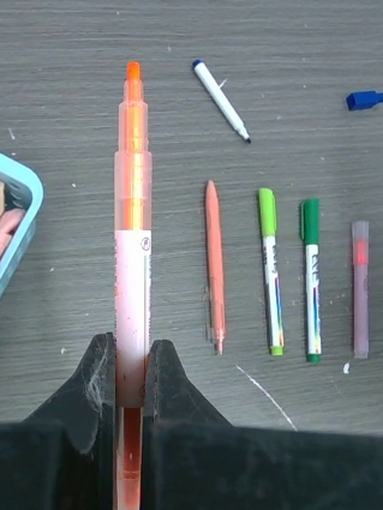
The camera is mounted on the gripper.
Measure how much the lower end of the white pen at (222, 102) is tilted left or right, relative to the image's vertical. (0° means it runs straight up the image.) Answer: Right by 34 degrees.
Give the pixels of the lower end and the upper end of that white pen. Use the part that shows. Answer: (249, 143) and (194, 61)
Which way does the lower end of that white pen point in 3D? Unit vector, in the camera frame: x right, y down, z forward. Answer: [0.55, 0.84, -0.03]
